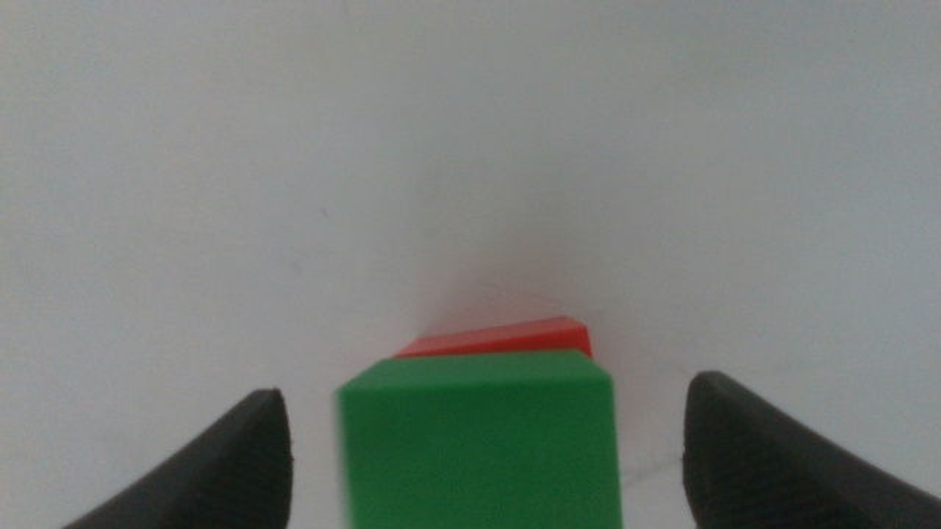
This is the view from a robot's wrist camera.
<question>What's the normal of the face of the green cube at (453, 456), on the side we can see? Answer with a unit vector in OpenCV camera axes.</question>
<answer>x=-0.04, y=-0.05, z=-1.00</answer>
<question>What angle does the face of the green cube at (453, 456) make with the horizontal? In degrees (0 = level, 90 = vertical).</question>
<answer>2 degrees</answer>
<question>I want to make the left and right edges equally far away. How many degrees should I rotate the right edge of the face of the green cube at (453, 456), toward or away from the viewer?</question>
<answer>turn it 4 degrees away from the viewer</answer>
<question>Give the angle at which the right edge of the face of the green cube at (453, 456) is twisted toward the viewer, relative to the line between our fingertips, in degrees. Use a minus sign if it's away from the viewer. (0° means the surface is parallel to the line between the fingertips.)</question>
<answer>2</answer>
